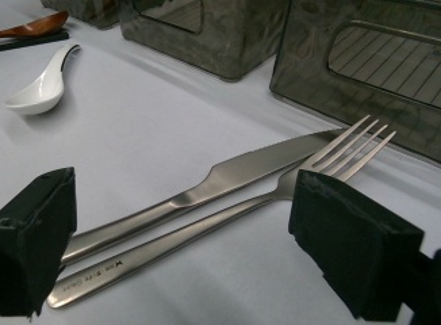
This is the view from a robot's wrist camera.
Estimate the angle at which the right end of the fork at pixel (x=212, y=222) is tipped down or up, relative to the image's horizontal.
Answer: up by 26 degrees
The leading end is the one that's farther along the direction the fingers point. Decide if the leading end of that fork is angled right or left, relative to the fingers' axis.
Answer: right
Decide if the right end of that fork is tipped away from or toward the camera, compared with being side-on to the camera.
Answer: away from the camera
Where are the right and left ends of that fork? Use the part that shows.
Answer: (x=394, y=132) and (x=47, y=302)
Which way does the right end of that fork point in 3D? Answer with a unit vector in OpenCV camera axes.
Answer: [0.84, -0.38, 0.39]
